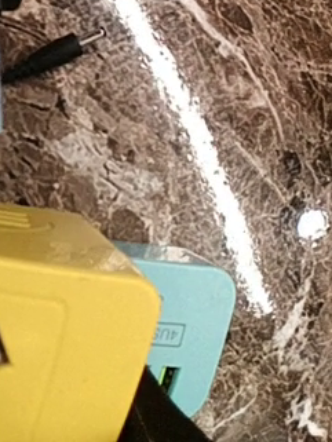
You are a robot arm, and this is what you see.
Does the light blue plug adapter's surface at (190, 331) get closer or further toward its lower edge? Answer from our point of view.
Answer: Further.
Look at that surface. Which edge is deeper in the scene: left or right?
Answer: Right.
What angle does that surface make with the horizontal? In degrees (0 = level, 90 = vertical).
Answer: 1 degree.
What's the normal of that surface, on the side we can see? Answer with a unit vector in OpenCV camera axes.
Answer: x=0.30, y=0.09, z=-0.95
